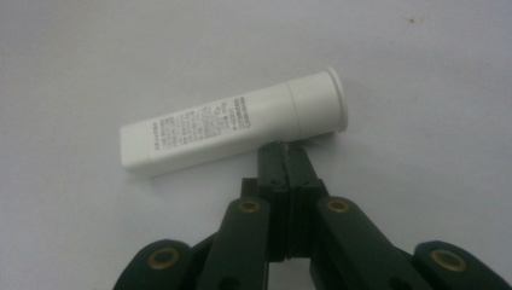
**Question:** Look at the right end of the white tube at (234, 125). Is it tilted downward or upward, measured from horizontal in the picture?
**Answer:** Up.

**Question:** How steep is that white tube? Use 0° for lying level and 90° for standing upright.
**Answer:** 2 degrees.

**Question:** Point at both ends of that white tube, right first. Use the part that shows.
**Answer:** (343, 95) and (120, 157)

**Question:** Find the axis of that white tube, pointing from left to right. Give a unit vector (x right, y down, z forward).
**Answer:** [0.96, -0.26, -0.06]

